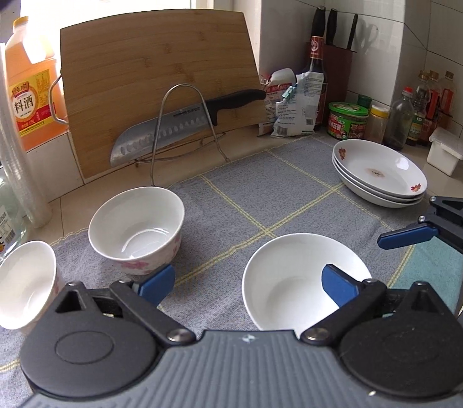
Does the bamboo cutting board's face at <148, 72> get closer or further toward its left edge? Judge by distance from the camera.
Closer.
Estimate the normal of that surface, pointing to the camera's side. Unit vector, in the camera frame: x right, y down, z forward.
[0.55, 0.16, -0.82]
